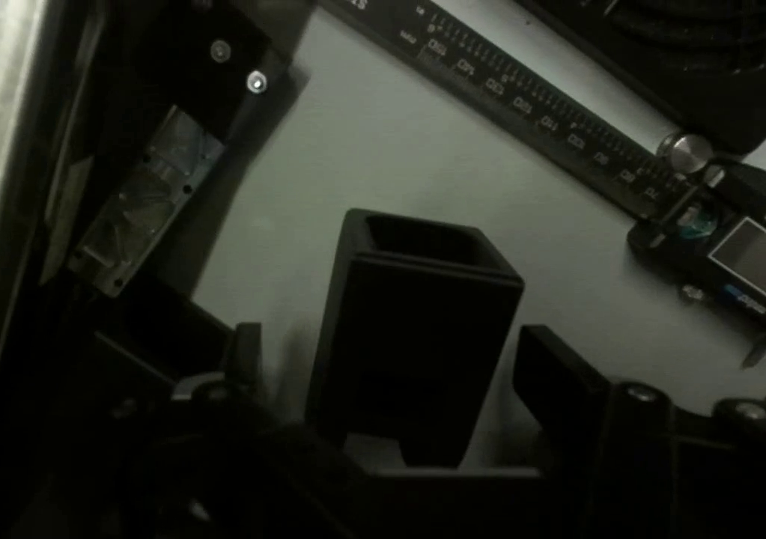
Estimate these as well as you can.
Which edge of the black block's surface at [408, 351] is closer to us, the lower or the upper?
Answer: upper
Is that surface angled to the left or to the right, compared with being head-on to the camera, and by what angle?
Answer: right by 8 degrees
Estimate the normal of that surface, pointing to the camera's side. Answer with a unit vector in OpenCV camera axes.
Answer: x=0.09, y=0.39, z=-0.92
